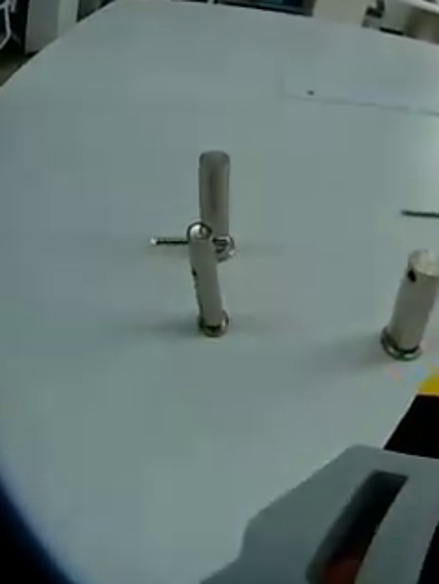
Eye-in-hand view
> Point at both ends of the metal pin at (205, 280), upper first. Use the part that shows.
(198, 223) and (217, 336)
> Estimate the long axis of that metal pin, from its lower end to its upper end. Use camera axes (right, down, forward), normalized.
[-0.08, -0.67, -0.74]
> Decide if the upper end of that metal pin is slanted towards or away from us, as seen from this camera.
Towards.
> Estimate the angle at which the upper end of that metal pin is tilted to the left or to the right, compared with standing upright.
Left by 1 deg.
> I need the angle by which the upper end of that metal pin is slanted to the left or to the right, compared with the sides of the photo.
Left by 9 deg.
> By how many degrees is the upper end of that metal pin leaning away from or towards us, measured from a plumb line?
0 deg.
